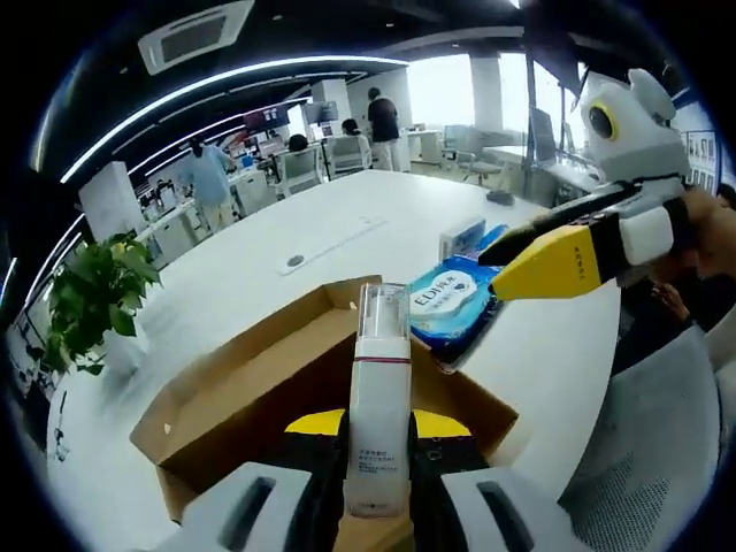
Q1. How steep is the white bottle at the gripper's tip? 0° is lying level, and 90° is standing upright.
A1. 17°

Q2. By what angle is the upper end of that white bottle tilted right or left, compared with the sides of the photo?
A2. right by 4°

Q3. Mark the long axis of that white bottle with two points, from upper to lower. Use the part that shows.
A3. (387, 283) and (372, 518)

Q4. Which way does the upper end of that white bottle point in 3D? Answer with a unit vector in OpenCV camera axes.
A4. (0.09, -0.81, 0.58)

